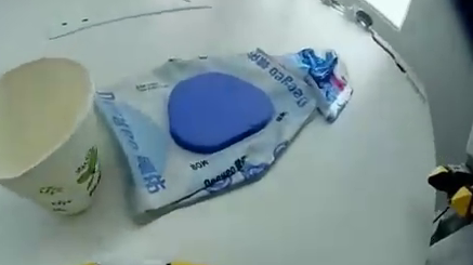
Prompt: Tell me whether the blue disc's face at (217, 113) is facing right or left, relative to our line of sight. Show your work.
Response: Normal (right, down, forward): (0.38, -0.58, -0.72)
Result: Right

